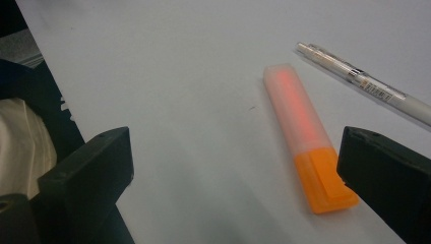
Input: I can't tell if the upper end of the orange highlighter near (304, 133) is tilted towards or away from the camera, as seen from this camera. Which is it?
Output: away
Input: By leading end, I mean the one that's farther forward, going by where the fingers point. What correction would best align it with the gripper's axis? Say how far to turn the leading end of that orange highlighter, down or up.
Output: turn it 39 degrees down
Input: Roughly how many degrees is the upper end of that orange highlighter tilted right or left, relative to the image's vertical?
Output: 22 degrees left
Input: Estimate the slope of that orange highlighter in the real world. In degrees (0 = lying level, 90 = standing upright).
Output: 2 degrees
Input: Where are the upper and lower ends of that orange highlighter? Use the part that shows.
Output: (275, 65) and (335, 211)
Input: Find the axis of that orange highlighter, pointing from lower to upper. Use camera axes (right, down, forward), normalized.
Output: [-0.14, -0.83, 0.54]
